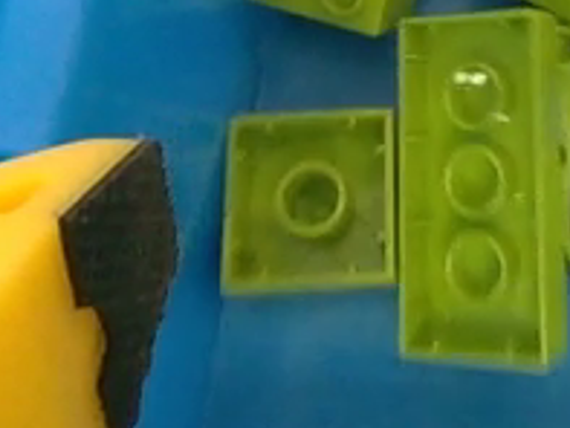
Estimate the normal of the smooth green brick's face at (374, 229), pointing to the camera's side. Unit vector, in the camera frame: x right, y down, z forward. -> [-0.10, -0.02, -1.00]
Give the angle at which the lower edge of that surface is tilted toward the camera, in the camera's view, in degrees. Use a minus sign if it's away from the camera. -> 0
